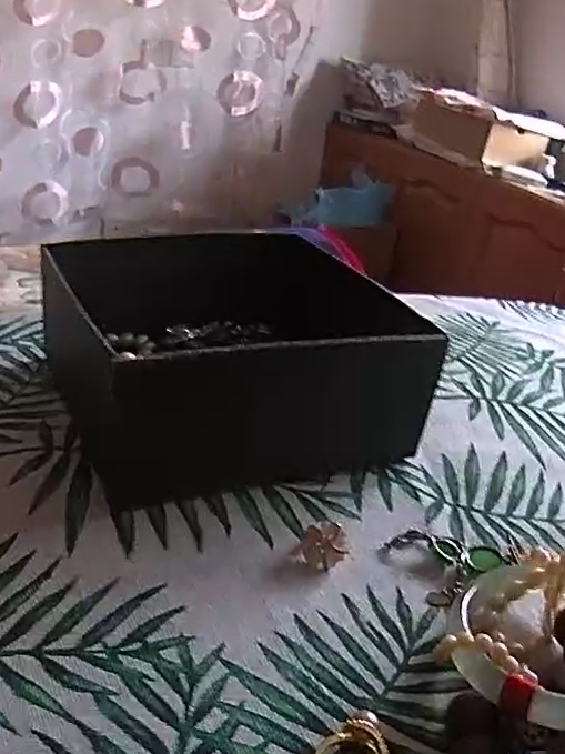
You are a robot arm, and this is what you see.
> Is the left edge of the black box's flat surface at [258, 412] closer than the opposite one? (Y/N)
Y
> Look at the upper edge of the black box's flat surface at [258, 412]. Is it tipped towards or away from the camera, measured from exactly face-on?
towards the camera
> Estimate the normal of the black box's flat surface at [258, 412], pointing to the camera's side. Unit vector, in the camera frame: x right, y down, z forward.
x=0.45, y=0.47, z=-0.76
